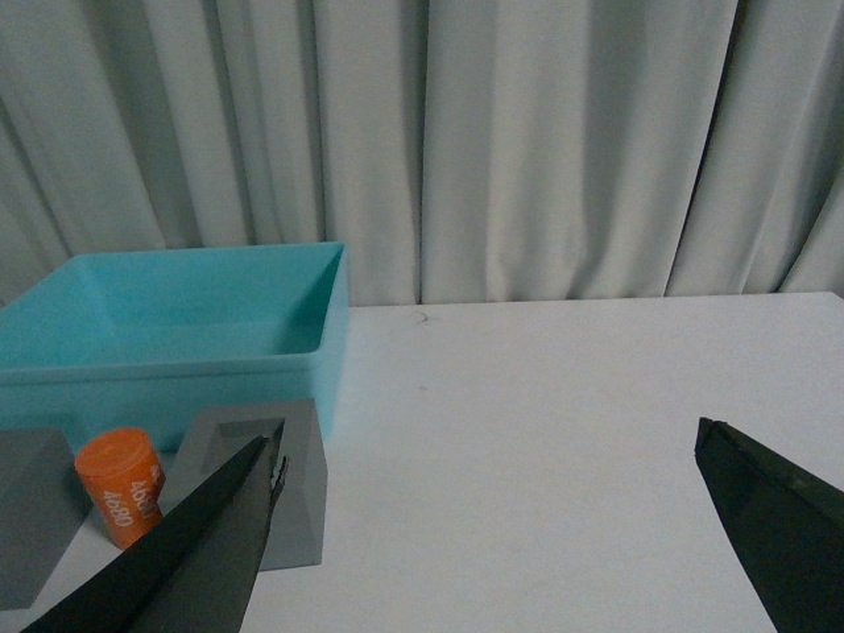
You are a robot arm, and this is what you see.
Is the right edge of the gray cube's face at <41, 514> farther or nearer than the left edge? farther
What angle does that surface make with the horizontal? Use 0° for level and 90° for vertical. 89°
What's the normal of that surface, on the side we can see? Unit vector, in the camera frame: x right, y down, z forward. [1.00, -0.02, 0.04]
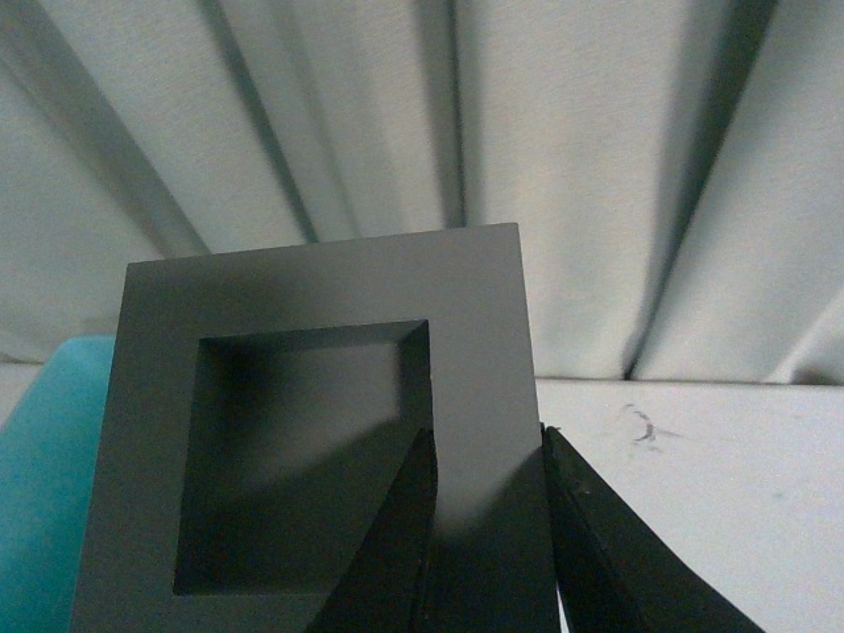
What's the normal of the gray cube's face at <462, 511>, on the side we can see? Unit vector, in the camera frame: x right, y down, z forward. [-0.13, -0.33, -0.94]
